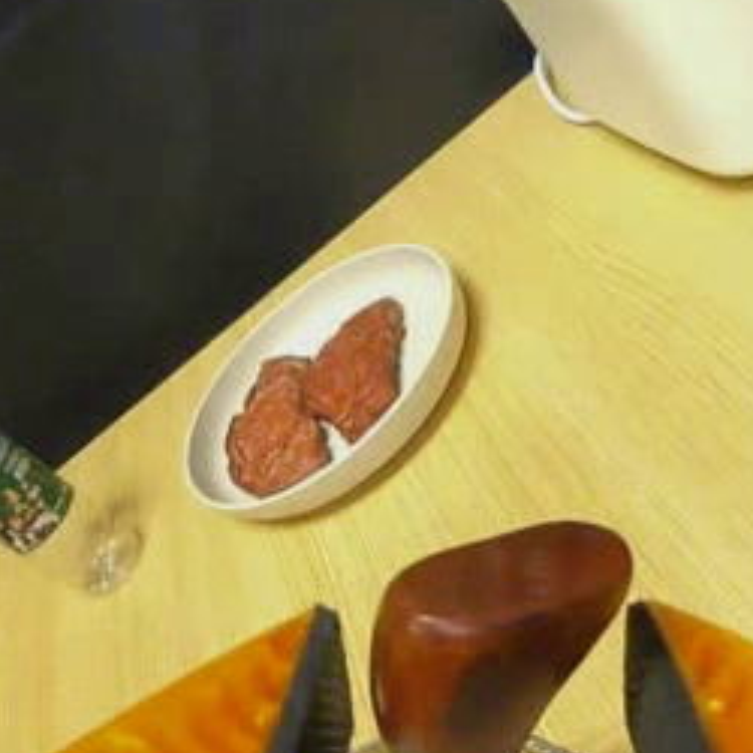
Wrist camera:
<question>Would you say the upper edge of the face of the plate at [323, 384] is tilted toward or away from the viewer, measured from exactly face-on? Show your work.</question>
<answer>Normal (right, down, forward): (-0.64, -0.60, -0.48)
Result: away</answer>
